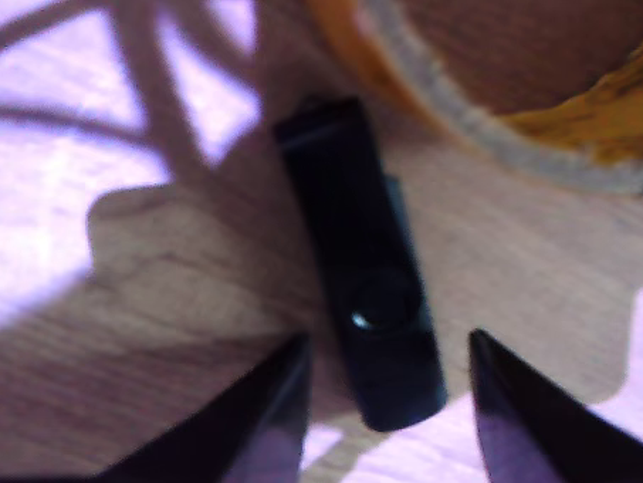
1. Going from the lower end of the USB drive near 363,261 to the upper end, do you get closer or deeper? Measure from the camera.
Closer.
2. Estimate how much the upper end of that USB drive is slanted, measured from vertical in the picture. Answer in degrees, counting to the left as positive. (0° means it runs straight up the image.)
16
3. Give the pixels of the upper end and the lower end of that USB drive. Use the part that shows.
318,102 and 409,426
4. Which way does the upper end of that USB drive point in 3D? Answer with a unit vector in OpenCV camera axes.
x=-0.27, y=-0.91, z=-0.32
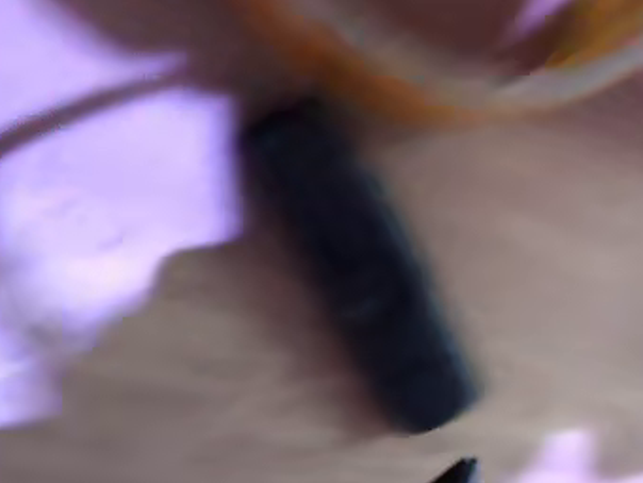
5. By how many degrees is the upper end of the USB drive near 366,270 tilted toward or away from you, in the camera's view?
4 deg toward.
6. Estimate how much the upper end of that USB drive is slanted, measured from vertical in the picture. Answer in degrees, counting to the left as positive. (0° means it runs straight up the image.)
27
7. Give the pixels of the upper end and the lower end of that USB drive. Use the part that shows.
283,106 and 444,424
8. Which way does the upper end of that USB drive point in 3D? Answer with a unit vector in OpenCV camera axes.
x=-0.43, y=-0.90, z=-0.02
